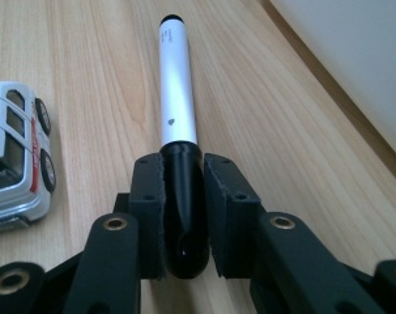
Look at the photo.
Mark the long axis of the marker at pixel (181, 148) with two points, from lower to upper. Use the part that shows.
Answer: (191, 278) and (170, 15)
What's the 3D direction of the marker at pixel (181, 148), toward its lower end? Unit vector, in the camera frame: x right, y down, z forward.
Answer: (0.10, 0.88, -0.46)
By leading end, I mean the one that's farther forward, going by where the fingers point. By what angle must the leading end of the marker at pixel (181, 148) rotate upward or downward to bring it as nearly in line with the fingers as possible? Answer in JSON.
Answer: {"turn": "down", "degrees": 44}
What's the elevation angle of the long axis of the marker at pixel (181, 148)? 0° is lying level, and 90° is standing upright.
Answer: 3 degrees.
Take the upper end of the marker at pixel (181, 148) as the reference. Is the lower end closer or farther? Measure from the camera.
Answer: Closer.
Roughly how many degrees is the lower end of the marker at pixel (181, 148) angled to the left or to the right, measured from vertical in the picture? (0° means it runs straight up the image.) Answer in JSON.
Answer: {"direction": "right", "degrees": 5}
